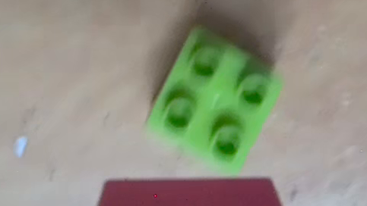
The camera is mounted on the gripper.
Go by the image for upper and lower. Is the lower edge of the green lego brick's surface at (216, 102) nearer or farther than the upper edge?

farther

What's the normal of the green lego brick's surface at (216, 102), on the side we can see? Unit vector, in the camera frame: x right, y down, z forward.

(0.01, 0.22, -0.98)

